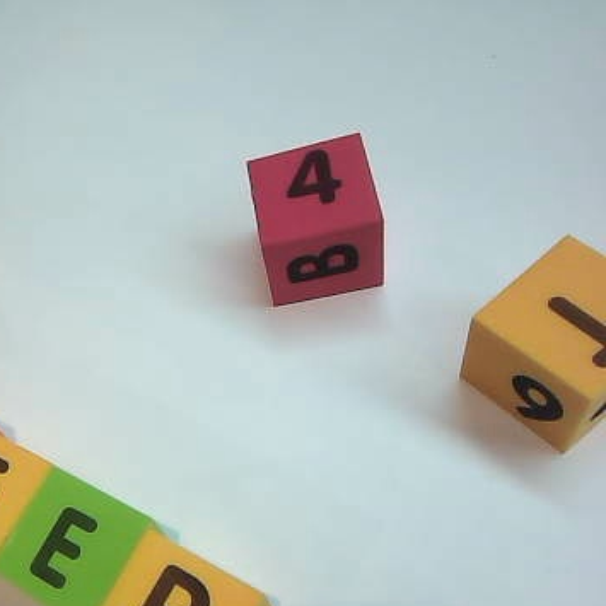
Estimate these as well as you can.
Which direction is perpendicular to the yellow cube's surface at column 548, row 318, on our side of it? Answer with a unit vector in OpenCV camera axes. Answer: [-0.09, -0.53, -0.84]
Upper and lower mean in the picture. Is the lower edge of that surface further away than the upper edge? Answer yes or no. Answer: No.
